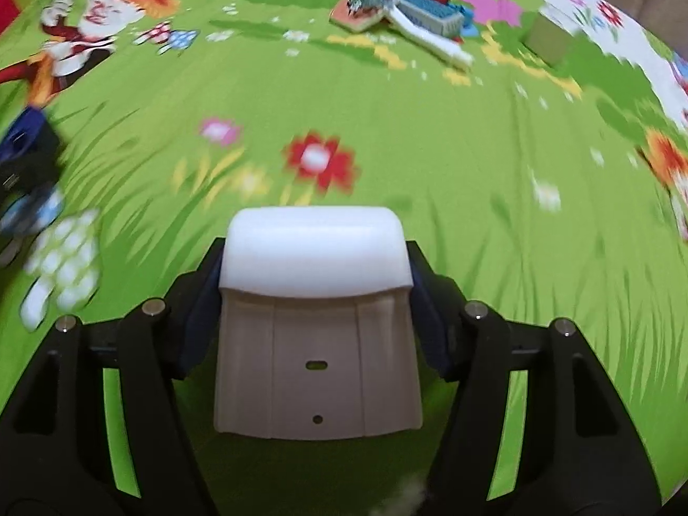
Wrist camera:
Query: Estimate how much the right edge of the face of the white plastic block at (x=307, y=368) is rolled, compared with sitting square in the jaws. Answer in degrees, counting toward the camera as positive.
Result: -5
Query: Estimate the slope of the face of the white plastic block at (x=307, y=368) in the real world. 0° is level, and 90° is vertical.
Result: 5 degrees
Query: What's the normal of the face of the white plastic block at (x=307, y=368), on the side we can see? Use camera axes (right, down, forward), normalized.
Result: [0.17, -0.37, -0.91]
